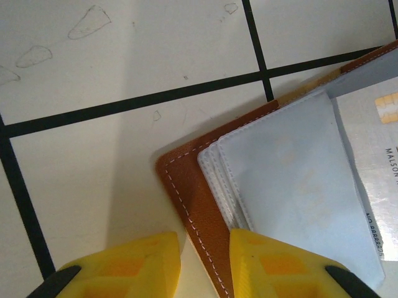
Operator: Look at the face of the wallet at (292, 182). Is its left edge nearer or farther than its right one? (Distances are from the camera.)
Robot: nearer
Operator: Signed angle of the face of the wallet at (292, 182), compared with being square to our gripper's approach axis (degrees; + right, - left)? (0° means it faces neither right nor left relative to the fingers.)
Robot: 20
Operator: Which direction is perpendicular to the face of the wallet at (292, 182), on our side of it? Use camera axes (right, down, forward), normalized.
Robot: x=0.31, y=0.02, z=-0.95
